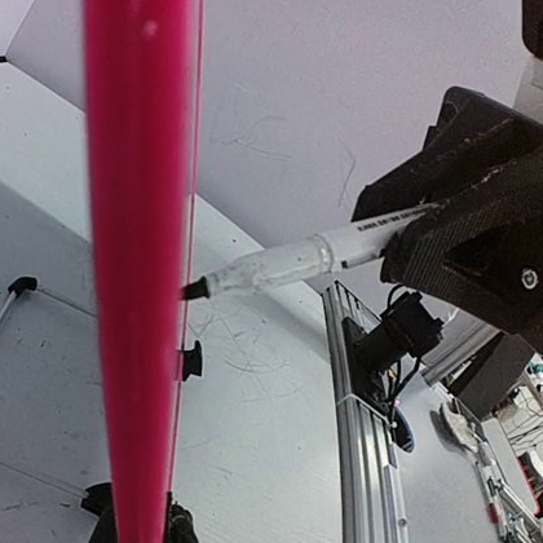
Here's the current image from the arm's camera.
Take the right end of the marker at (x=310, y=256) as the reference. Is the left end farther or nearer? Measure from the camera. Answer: nearer
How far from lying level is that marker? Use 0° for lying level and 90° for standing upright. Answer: 35 deg
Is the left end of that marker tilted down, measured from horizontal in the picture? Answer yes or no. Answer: yes
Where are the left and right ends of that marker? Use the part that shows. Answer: (x=183, y=298) and (x=437, y=214)
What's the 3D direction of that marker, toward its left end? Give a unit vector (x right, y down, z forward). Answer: (-0.84, 0.28, -0.46)
